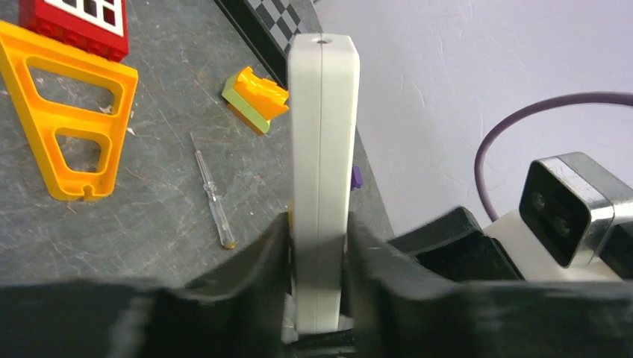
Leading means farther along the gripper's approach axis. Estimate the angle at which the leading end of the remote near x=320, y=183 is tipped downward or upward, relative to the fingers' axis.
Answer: up by 68°
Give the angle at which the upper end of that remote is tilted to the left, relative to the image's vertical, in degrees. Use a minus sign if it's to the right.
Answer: -3
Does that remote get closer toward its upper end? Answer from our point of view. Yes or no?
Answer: yes
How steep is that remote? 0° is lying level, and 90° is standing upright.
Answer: 32°
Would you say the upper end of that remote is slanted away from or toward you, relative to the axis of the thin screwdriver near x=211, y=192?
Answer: toward
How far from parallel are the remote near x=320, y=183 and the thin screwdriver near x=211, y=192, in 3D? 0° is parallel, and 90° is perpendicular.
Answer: 36°
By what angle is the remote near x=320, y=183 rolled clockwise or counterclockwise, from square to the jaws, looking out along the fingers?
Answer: CW by 3°
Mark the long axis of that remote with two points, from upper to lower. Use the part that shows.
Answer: x=327, y=33 and x=313, y=335
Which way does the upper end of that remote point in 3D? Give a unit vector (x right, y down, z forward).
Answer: [0.03, -0.88, -0.48]
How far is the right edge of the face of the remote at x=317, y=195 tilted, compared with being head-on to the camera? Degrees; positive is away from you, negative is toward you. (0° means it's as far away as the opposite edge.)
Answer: 0
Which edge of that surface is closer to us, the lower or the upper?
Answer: upper
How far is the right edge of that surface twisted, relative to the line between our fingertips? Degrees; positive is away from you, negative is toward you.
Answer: 1
